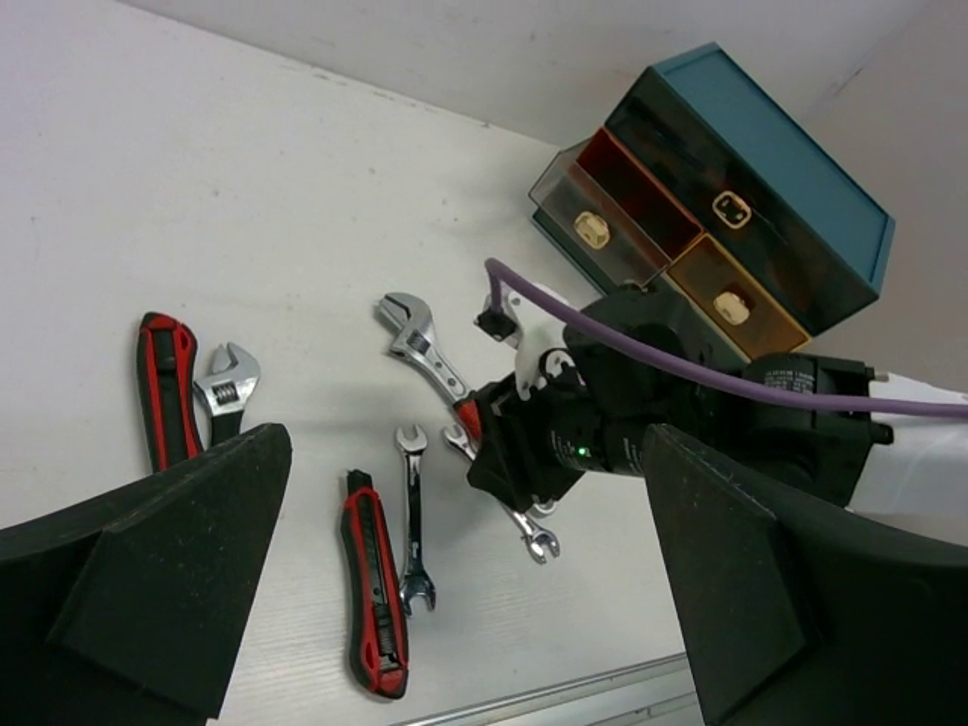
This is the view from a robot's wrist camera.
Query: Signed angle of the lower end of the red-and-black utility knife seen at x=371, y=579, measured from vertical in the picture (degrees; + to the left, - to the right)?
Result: -7
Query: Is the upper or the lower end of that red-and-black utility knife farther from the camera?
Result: The upper end
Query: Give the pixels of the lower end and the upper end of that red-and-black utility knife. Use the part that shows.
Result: x=386, y=701 and x=358, y=470
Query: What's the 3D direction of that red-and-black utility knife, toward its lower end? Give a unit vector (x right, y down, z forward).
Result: x=0.20, y=0.87, z=-0.46
